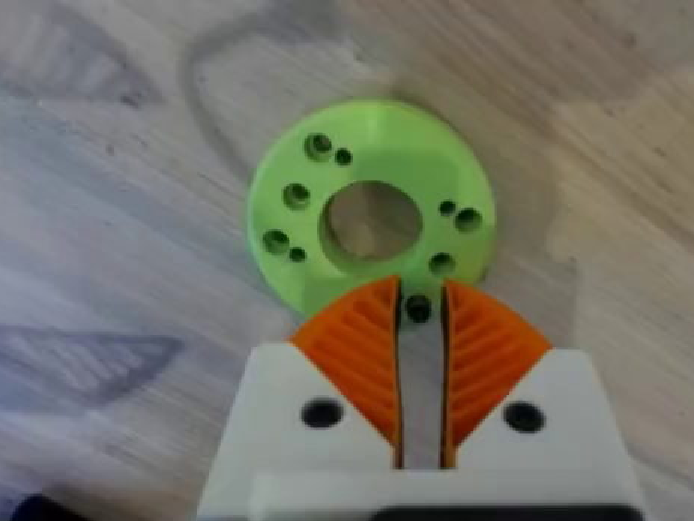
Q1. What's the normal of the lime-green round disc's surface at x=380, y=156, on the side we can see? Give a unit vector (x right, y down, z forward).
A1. (-0.05, 0.41, -0.91)

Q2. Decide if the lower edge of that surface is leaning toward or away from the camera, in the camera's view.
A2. away

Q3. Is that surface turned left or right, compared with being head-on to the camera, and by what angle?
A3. 0°

